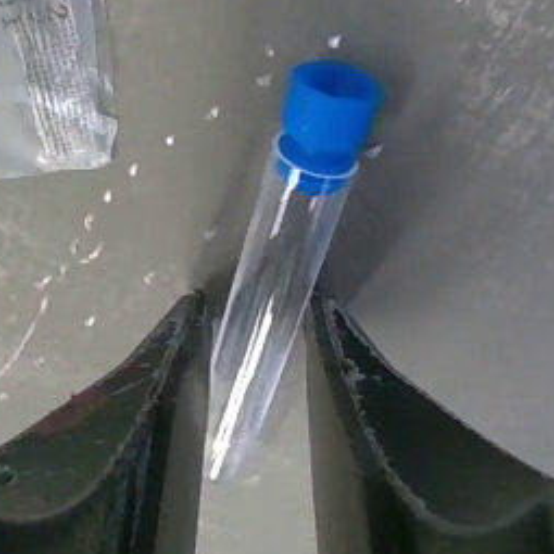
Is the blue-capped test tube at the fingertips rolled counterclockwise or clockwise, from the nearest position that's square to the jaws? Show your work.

Ends: upper (343,63); lower (212,479)
Axis, lower to upper (right, down, forward): (0.23, -0.72, -0.65)
Fingers: (0.00, -0.82, 0.57)
Result: clockwise

